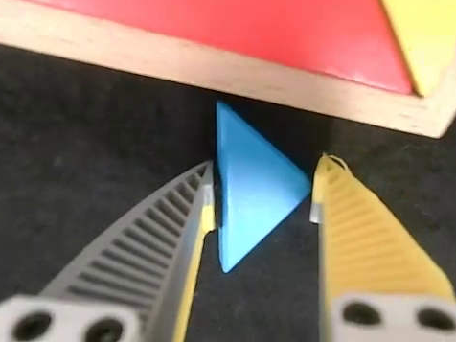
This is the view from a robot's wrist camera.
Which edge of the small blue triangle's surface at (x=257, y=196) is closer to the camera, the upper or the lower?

upper

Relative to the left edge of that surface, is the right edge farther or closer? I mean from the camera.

farther

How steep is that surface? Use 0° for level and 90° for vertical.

13 degrees

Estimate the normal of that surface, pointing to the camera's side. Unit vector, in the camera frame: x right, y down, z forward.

x=0.12, y=0.43, z=-0.89

